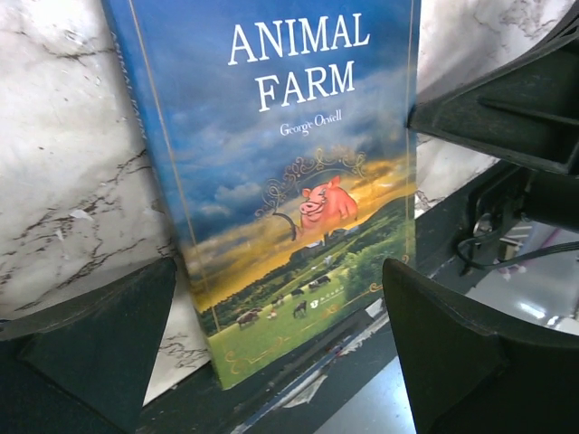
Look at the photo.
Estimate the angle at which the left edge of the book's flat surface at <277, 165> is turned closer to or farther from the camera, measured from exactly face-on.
34 degrees closer
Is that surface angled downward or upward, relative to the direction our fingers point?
Up
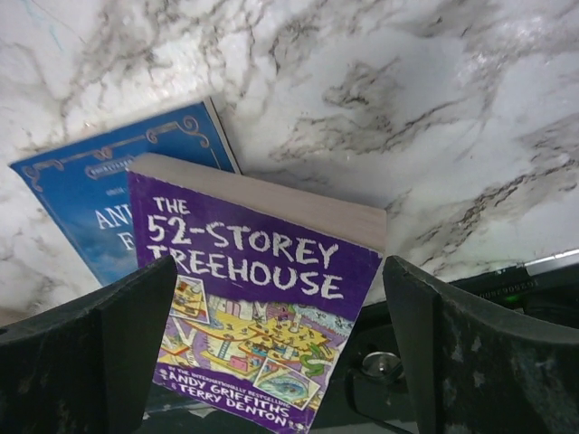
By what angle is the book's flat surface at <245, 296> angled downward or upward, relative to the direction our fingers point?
17 degrees up
